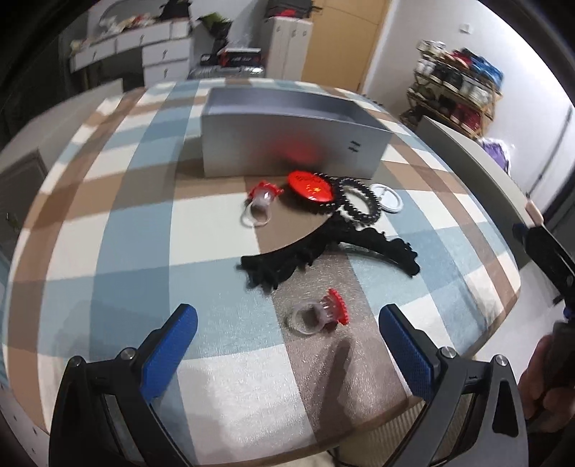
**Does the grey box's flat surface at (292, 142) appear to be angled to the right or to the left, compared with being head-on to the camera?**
right

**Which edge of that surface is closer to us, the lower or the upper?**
upper

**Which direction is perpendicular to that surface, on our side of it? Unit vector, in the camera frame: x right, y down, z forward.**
(0.22, 0.77, -0.59)

